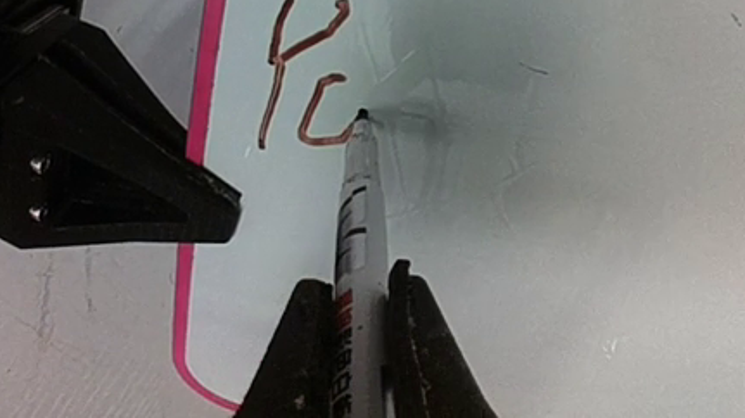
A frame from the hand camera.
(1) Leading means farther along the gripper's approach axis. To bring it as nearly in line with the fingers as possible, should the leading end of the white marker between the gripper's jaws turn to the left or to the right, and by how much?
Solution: Turn it 1° to the left
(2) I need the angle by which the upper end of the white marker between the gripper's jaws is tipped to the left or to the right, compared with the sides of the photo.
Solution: 0°
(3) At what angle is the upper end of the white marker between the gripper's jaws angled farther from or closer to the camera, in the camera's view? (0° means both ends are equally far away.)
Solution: 60° farther from the camera
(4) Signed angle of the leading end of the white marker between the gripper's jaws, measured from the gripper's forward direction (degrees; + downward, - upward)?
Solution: 16
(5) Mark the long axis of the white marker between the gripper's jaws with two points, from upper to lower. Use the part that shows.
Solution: (361, 109) and (360, 417)
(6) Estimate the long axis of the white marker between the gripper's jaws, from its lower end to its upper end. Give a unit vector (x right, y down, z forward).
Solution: (-0.02, -0.50, 0.86)
